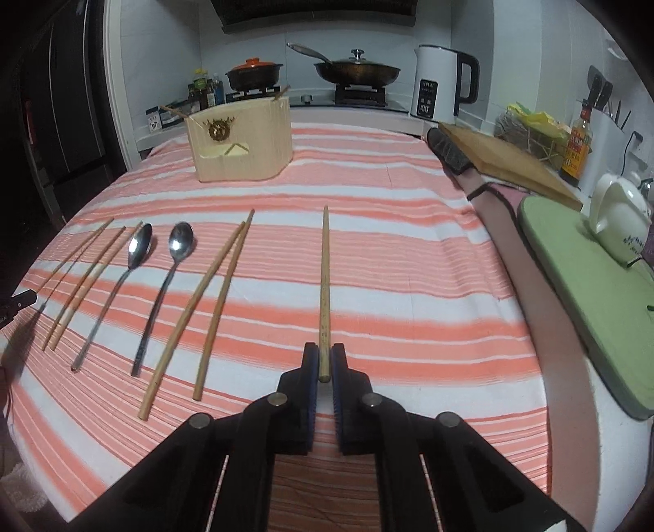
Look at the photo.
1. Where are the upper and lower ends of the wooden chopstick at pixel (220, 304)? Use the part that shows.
(253, 209) and (196, 400)
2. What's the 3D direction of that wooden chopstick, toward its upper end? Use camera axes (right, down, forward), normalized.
x=-0.01, y=-0.69, z=0.72
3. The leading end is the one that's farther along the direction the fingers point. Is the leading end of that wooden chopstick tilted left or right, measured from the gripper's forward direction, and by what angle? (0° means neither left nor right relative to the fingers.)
0°
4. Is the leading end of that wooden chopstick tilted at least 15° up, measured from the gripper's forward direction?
Yes
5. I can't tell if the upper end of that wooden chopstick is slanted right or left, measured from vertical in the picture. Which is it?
Right
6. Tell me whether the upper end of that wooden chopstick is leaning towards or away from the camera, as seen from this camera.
Away from the camera
